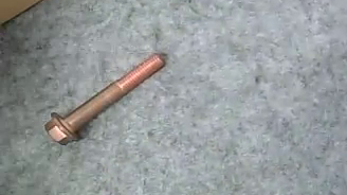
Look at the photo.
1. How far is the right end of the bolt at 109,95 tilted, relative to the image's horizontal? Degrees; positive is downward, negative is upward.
-36
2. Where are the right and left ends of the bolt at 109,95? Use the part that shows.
162,56 and 51,137
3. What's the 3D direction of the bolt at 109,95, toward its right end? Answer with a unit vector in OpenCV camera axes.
x=0.78, y=-0.63, z=0.01
